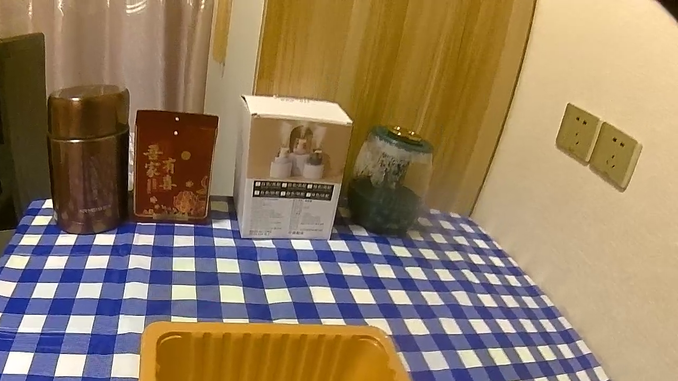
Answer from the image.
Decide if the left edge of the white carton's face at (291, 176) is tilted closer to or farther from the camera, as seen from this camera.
closer

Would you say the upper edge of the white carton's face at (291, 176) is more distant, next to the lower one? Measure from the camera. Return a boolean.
false

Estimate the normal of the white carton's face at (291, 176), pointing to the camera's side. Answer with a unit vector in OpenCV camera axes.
[0.29, 0.41, -0.86]

